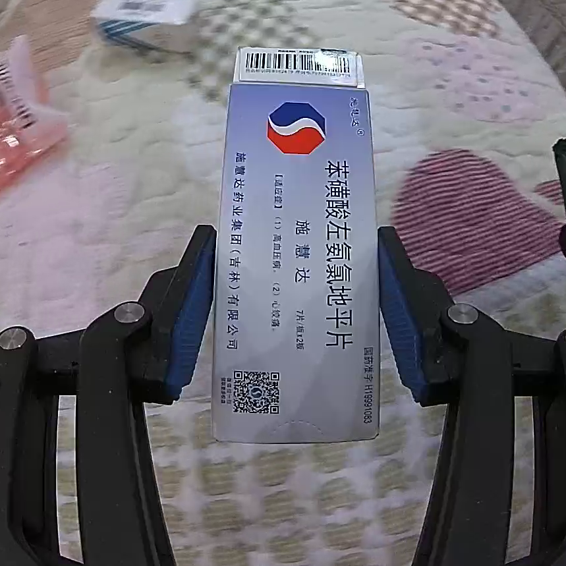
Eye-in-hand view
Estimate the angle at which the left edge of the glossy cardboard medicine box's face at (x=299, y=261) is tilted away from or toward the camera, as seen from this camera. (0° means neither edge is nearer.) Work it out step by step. Normal (right, down, forward): [0.03, -0.08, -1.00]
Result: toward by 4 degrees
